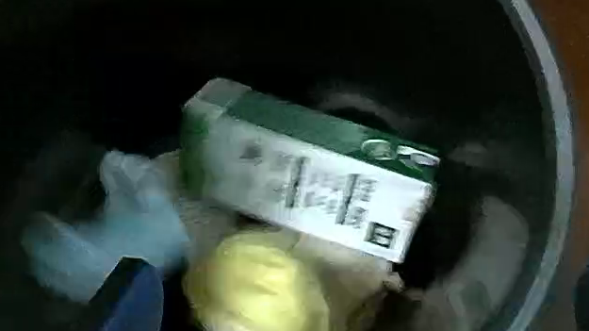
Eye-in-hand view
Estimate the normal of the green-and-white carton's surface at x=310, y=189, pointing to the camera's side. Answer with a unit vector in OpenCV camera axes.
(-0.21, 0.23, -0.95)

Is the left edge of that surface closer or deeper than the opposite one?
Deeper.

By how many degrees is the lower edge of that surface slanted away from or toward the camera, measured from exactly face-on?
Away from the camera by 16°.

